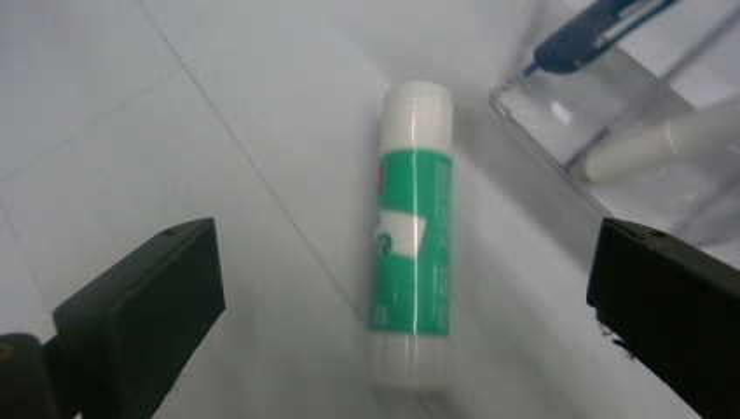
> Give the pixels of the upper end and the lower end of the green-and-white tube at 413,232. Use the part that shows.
421,82 and 404,388
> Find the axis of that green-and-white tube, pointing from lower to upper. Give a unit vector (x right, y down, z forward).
(0.08, -0.96, 0.25)
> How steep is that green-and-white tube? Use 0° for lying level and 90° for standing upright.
2 deg
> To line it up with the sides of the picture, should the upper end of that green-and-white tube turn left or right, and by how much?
Turn it 3 deg left
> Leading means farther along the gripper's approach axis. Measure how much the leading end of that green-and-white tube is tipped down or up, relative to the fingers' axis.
57 deg up
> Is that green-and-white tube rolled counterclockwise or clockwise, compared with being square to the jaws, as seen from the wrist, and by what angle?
5 deg clockwise
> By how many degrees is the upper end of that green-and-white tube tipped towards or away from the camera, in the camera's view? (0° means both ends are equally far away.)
14 deg away from the camera
